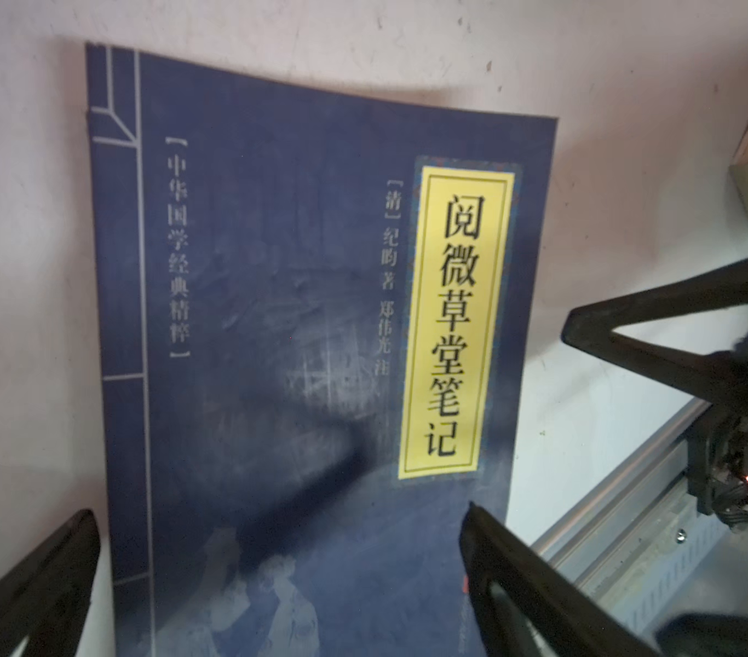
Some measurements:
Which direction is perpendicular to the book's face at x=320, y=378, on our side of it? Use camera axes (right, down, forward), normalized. (0.53, 0.20, -0.82)
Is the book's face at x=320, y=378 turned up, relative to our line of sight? no
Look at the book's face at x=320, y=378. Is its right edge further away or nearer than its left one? further away
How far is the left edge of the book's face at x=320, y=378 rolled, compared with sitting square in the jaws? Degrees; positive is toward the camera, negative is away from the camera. 18
